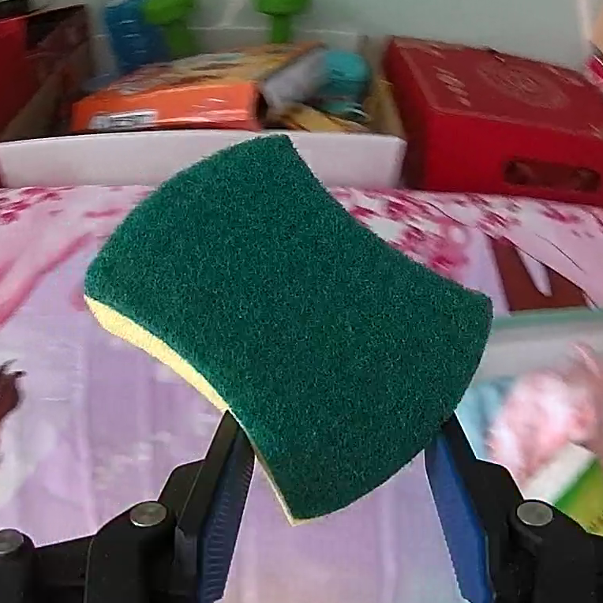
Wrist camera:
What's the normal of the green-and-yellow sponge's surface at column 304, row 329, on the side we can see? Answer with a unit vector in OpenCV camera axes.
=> [0.08, -0.39, -0.92]
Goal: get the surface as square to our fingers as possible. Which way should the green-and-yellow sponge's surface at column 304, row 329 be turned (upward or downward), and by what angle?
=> turn it 39 degrees down
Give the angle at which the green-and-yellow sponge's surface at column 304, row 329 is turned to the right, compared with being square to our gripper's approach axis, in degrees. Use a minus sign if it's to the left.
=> 10
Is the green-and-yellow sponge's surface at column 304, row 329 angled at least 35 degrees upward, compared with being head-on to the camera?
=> no
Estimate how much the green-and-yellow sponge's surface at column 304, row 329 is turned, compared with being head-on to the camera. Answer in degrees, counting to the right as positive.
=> 5
